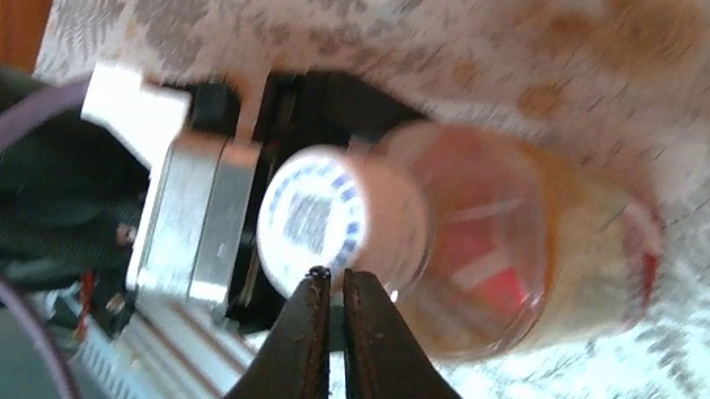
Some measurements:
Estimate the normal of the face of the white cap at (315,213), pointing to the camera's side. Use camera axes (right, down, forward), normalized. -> (-0.44, -0.01, -0.90)
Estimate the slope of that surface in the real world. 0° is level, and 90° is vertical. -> 8°
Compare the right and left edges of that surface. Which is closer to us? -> right
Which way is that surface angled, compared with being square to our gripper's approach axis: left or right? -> left
